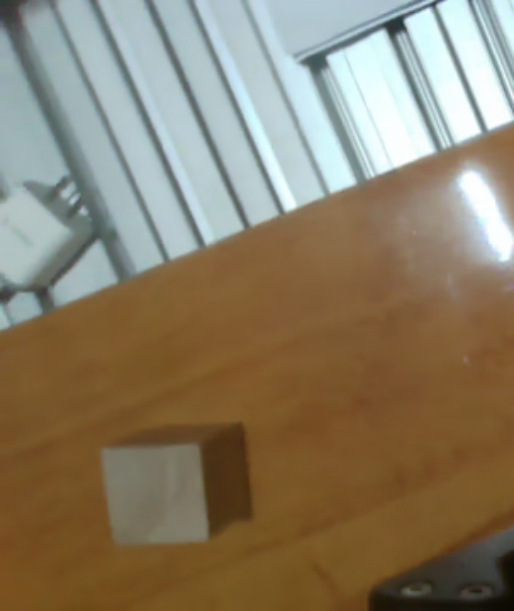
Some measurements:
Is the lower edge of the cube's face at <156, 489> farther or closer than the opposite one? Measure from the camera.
Farther.
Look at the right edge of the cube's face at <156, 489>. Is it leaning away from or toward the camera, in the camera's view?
Toward.
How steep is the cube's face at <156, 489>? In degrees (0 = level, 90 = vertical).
1 degree.
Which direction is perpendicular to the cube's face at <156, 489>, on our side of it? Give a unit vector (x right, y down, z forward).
(-0.35, 0.09, -0.93)
